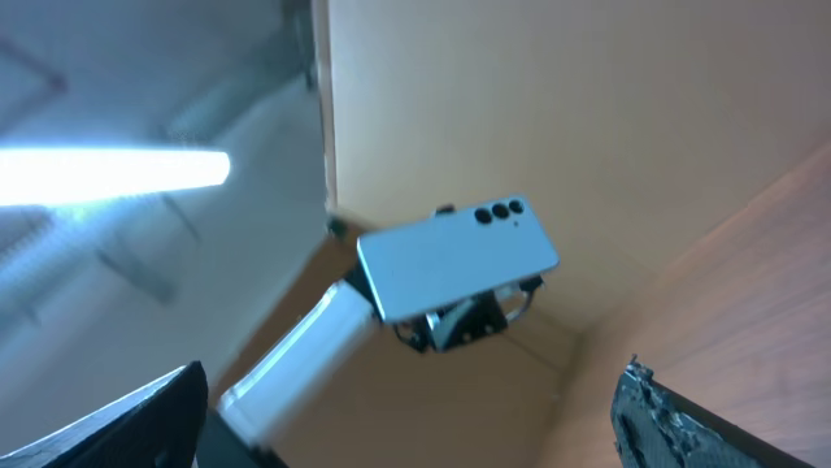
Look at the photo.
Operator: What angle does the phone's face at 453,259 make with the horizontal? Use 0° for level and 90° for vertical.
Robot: 87°.
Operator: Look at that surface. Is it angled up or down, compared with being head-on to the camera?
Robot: Up.
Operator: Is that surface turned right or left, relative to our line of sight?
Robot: Right.
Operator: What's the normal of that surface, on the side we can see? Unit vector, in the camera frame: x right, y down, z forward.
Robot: (0.12, -0.49, -0.87)
